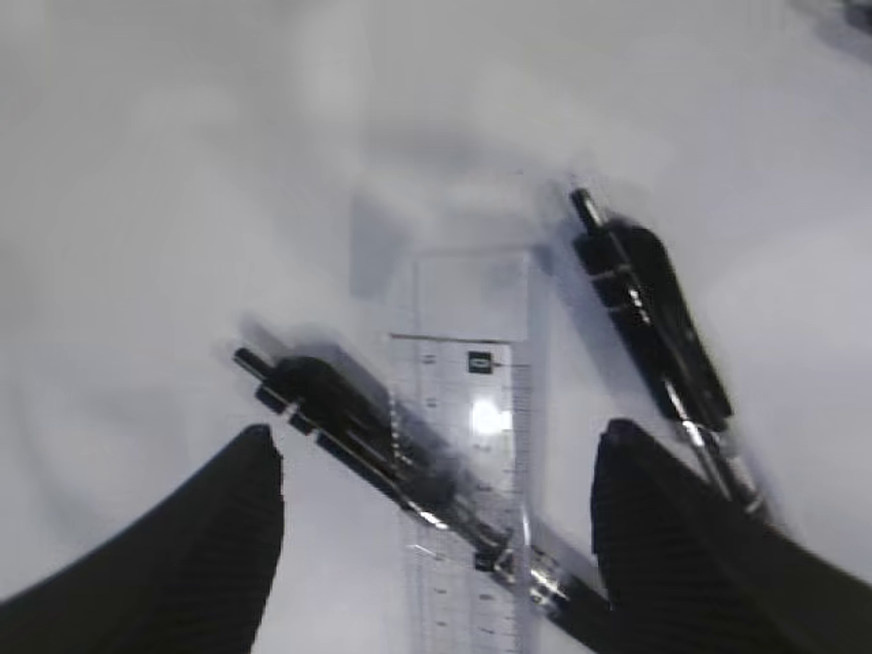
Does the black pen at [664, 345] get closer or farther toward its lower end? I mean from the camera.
Farther.
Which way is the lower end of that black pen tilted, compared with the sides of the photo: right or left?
Right.
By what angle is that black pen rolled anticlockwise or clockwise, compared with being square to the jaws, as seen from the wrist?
29 degrees anticlockwise.
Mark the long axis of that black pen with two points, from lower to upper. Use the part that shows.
[752, 523] and [586, 185]
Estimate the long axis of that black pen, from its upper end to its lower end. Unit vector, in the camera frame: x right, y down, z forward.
(0.47, 0.85, 0.22)
